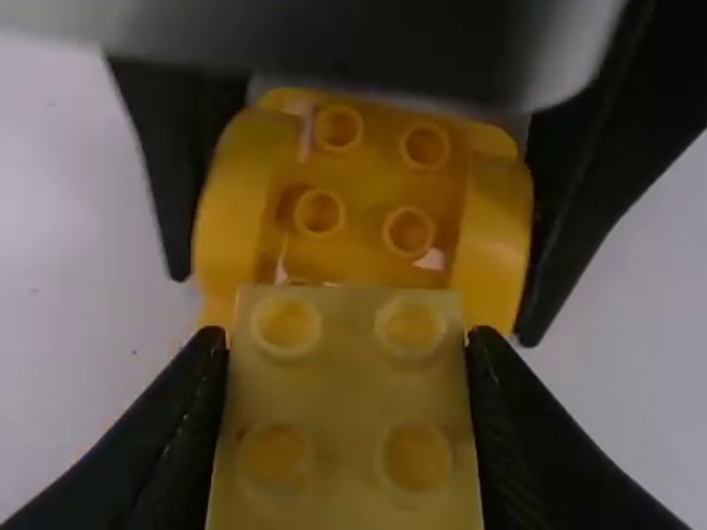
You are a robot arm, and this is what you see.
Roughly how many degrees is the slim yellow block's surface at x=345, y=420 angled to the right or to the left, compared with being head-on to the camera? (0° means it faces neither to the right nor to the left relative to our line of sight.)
right by 2°

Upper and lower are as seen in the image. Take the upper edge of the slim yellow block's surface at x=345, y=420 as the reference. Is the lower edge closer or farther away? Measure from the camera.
closer

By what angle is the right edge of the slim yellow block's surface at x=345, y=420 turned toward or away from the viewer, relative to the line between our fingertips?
away by 2°

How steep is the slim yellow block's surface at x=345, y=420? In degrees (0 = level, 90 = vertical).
16°

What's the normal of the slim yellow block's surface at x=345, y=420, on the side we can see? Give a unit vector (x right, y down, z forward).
(0.05, -0.36, -0.93)

